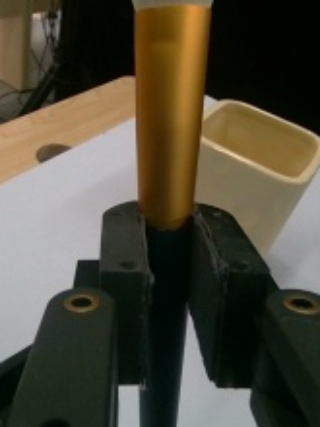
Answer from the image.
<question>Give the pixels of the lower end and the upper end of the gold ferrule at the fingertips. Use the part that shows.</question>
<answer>(165, 228) and (175, 4)</answer>
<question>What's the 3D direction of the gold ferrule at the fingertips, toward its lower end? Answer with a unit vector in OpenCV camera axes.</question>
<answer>x=-0.03, y=0.90, z=0.43</answer>
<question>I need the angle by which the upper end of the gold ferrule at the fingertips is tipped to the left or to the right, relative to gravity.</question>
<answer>14 degrees left</answer>
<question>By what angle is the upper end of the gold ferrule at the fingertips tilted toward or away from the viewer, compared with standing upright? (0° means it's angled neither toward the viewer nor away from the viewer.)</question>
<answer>14 degrees away</answer>
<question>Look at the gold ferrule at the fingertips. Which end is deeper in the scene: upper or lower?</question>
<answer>lower</answer>
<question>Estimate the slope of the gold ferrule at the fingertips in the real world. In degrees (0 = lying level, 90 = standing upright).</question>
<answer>71 degrees</answer>
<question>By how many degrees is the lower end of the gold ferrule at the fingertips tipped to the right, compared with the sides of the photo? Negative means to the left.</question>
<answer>-2</answer>
